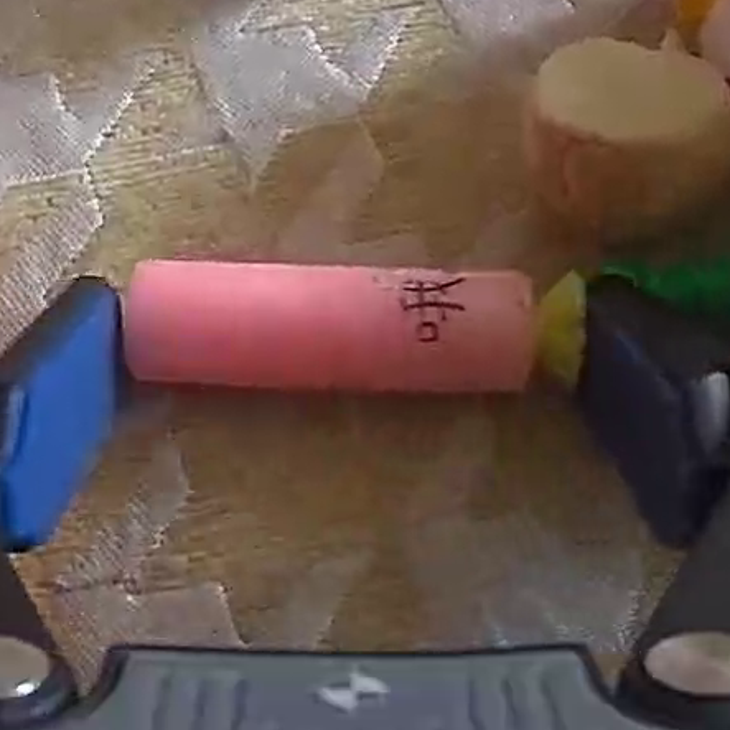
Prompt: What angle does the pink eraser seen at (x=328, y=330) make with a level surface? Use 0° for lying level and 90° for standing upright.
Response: 1°

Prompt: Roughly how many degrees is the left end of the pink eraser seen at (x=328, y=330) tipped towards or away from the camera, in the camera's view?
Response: away from the camera by 3°

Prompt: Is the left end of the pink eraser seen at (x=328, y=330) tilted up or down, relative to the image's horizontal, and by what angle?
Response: up by 1°

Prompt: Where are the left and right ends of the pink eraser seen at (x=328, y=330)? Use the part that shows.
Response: (x=123, y=323) and (x=534, y=331)

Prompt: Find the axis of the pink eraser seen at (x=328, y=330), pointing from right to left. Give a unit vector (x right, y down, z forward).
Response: [-1.00, -0.01, 0.02]

